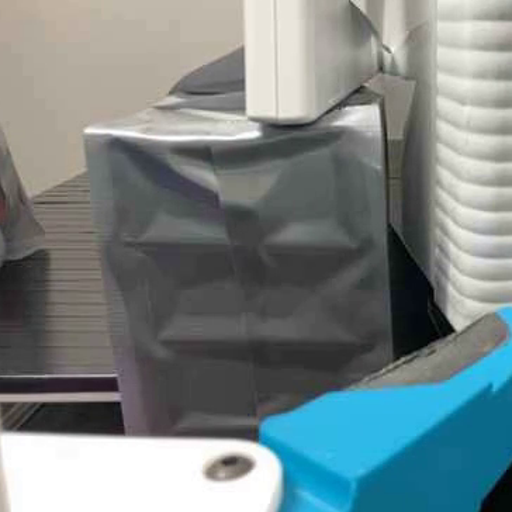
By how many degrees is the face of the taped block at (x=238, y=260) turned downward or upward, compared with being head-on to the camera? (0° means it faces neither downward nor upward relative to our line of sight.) Down by 26 deg.
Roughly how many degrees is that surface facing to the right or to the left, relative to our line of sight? Left by 19 deg.
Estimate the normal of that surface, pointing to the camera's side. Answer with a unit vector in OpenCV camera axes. x=-0.27, y=0.41, z=-0.87
